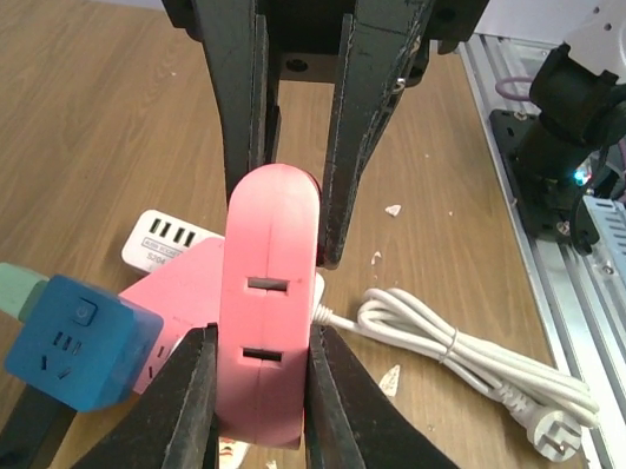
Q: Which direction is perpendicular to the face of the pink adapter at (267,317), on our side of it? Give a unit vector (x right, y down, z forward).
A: (0.00, 0.09, -1.00)
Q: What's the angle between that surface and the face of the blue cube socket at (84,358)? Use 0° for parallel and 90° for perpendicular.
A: 19 deg.
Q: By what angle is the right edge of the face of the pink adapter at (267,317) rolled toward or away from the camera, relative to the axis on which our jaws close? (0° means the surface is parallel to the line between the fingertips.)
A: Toward the camera by 6 deg.
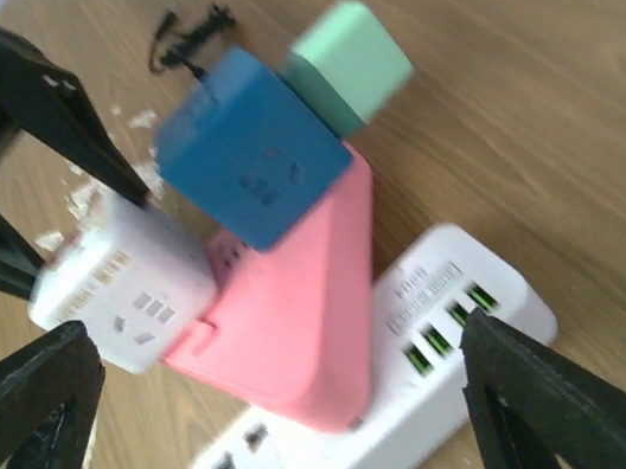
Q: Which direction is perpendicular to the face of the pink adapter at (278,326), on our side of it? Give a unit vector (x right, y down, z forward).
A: (-0.58, -0.50, -0.65)
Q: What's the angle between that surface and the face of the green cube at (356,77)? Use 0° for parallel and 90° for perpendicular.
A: 81 deg.
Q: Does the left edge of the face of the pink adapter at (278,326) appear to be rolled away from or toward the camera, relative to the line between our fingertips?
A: Away from the camera.
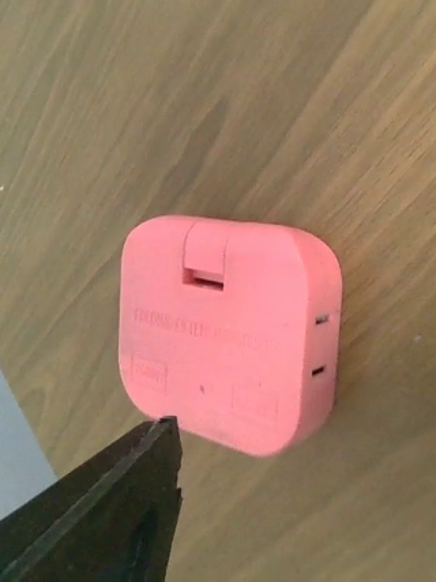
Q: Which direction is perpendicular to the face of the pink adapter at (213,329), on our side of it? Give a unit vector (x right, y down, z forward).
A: (-0.68, 0.08, -0.73)
